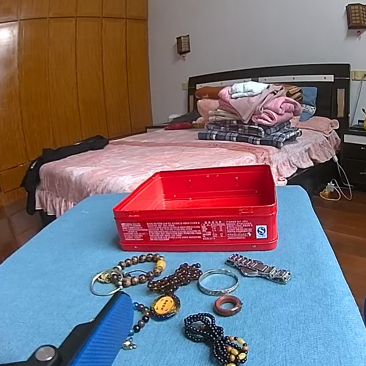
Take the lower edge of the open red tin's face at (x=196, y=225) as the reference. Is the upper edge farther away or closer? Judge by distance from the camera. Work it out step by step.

Normal (right, down, forward): [-0.25, 0.28, -0.93]
Result: Closer

